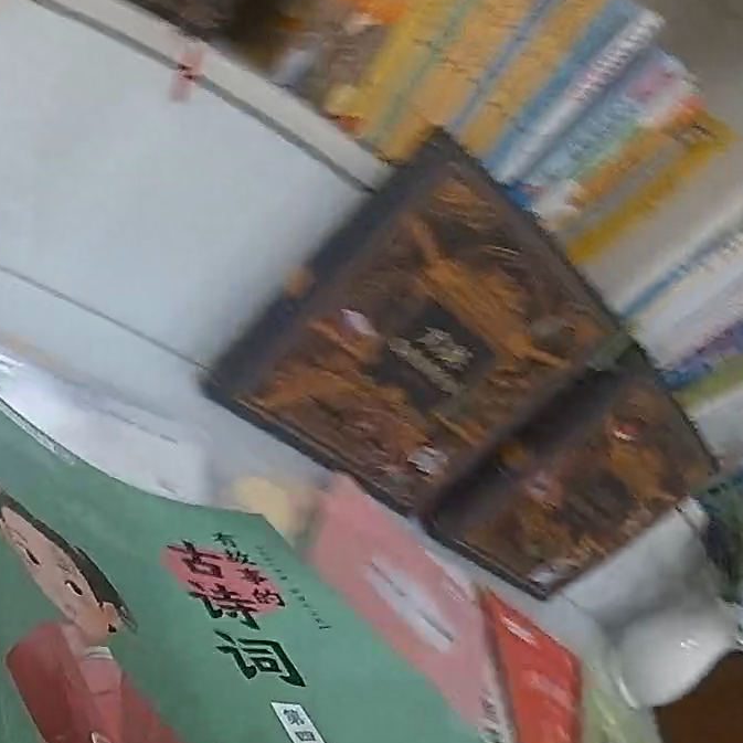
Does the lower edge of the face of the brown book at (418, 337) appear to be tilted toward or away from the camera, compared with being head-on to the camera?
away
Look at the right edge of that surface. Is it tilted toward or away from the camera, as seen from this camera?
away
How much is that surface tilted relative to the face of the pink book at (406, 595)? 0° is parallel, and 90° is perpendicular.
88 degrees
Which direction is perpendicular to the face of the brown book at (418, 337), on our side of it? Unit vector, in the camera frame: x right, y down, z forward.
x=0.21, y=0.54, z=-0.81
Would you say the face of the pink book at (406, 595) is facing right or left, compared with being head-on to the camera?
right
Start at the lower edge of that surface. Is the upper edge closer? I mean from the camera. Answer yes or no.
no
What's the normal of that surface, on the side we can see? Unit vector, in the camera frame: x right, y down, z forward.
x=0.70, y=-0.65, z=-0.30
